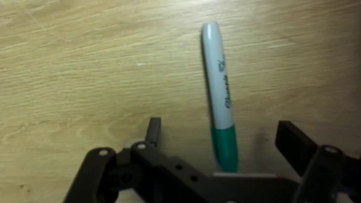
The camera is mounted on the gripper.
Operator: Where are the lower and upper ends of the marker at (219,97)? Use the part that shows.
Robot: (229,171) and (209,22)
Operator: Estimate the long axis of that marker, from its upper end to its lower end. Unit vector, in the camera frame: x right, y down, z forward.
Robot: [0.17, 0.96, 0.21]
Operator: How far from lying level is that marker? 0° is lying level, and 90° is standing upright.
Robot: 3°
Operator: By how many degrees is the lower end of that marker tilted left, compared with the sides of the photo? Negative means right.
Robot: -8
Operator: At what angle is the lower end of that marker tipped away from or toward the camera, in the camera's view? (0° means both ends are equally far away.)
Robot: 15° away
